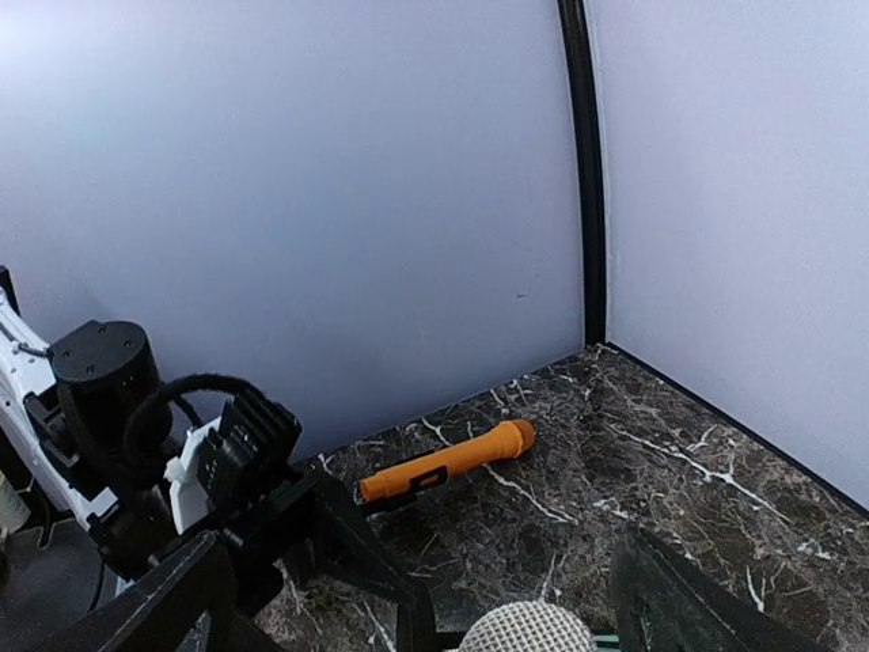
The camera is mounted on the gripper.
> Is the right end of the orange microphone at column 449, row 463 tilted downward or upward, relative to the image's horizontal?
Upward.
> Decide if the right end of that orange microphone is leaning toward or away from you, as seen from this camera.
Away from me.
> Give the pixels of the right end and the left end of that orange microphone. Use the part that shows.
column 534, row 431 and column 362, row 492
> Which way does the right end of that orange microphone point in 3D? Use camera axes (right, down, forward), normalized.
x=0.85, y=-0.16, z=0.50
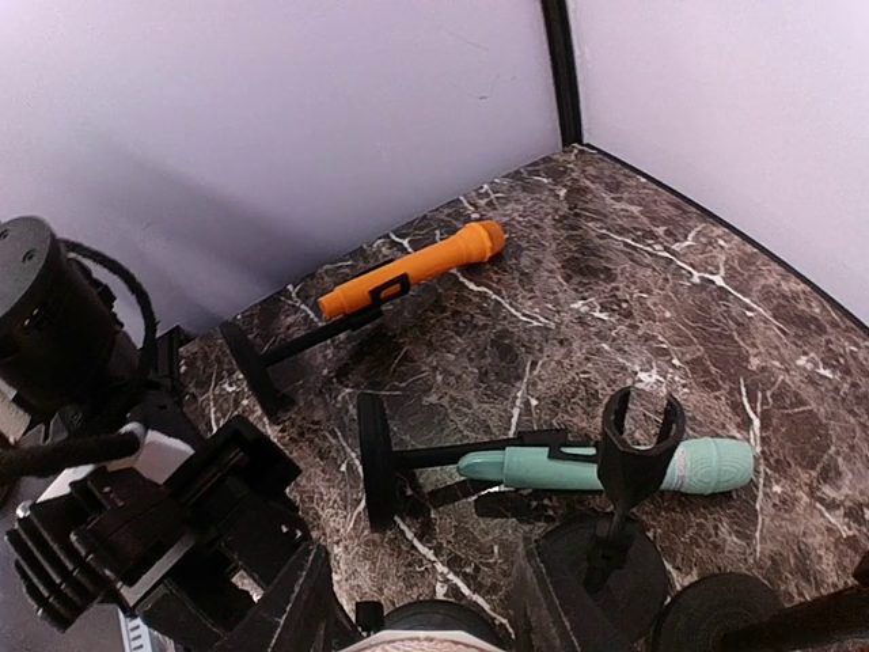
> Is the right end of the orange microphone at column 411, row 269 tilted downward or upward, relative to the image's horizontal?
Upward.
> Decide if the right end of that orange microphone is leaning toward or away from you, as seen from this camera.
Away from me.
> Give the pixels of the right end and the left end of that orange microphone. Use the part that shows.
column 504, row 232 and column 320, row 308
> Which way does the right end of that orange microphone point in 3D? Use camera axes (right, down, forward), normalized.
x=0.84, y=-0.40, z=0.37
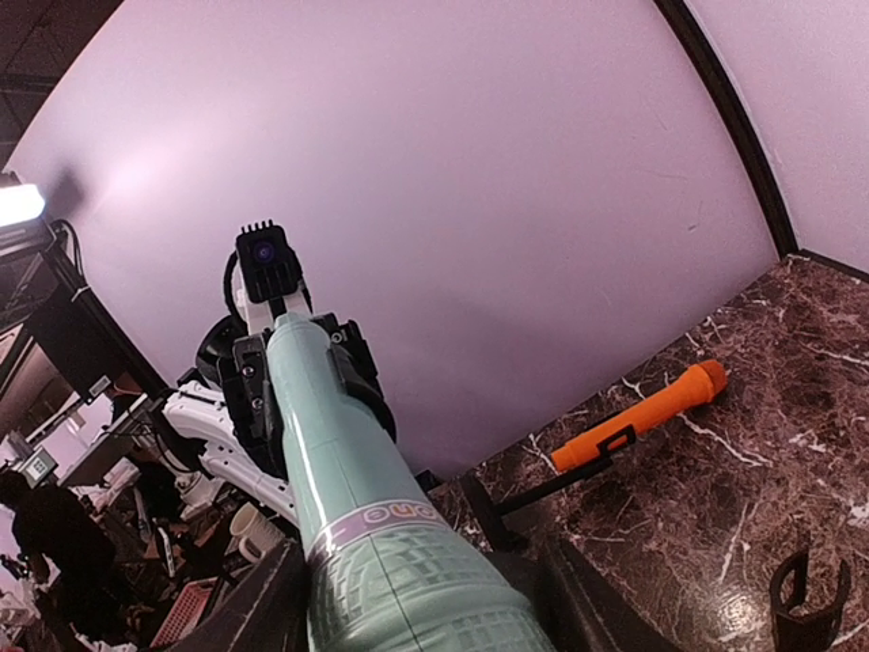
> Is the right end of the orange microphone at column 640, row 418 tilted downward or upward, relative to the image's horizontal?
Upward.
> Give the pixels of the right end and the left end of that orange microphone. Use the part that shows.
column 723, row 369 and column 554, row 463
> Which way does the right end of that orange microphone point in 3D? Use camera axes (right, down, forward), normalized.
x=0.91, y=-0.42, z=-0.01
